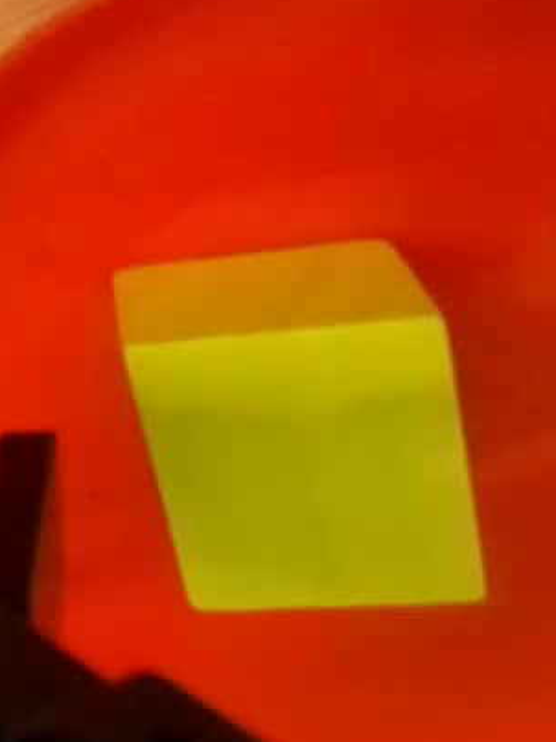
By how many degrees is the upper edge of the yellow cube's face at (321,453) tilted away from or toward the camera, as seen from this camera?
toward the camera by 33 degrees
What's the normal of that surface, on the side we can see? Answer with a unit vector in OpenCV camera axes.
(-0.13, 0.49, -0.86)
